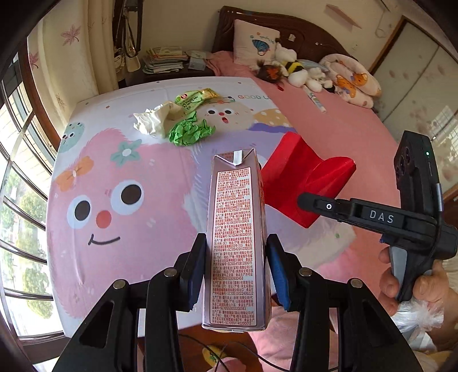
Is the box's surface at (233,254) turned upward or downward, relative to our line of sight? Up.
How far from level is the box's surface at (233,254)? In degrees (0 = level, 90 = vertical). 26 degrees.
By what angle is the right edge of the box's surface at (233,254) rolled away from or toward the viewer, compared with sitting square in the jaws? 13 degrees toward.
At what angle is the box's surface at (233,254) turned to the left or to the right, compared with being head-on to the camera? 14 degrees left.
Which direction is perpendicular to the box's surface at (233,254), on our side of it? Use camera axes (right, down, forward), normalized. x=-0.24, y=-0.58, z=-0.78
